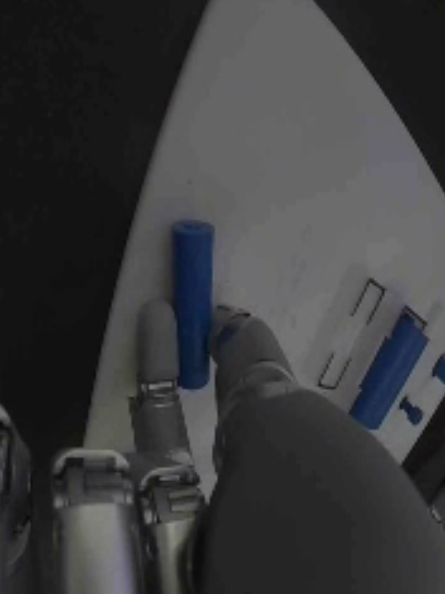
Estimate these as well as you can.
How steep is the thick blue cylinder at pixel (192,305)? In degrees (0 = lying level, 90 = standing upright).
2°
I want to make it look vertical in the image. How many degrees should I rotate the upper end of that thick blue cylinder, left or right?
0°
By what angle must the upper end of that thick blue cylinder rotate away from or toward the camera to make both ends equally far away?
turn it away from the camera by 31°
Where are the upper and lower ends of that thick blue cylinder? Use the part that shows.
(192,220) and (193,388)
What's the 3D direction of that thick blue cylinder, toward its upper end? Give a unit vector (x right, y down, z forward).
[0.05, -0.88, -0.47]
